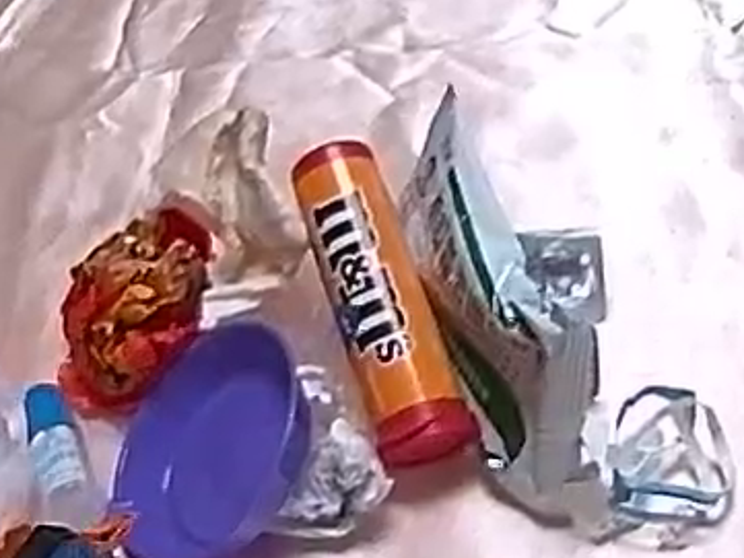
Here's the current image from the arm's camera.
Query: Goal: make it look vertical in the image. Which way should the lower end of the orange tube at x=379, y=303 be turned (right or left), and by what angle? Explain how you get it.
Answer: Ends: lower x=437, y=460; upper x=323, y=146
Result: Turn it 20° left
